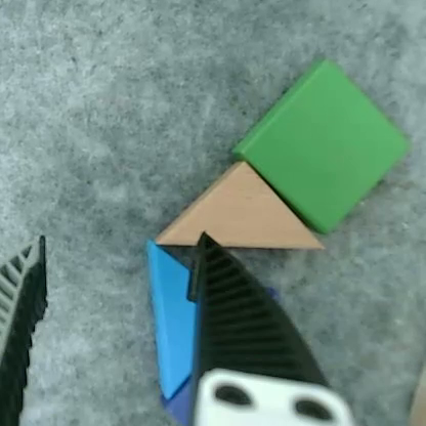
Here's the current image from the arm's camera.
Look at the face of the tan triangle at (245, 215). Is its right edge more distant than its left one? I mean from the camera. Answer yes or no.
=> Yes
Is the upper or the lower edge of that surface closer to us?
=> The upper edge
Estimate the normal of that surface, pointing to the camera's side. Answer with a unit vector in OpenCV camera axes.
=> x=0.17, y=0.18, z=-0.97
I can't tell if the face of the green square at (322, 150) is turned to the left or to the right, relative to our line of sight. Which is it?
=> To the right
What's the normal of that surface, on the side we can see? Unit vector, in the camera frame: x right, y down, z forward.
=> x=0.22, y=0.16, z=-0.96
